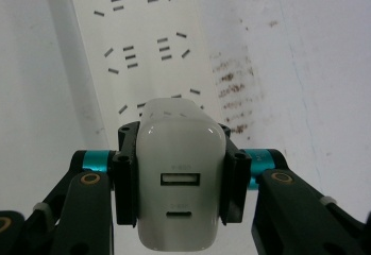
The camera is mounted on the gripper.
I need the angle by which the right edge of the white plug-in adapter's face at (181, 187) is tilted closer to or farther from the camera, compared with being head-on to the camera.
9° farther from the camera
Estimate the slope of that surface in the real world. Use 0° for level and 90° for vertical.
12°
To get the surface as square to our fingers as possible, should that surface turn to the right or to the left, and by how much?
0°
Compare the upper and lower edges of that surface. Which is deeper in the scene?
the lower edge
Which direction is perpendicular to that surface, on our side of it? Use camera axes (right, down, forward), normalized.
[0.16, 0.25, -0.95]
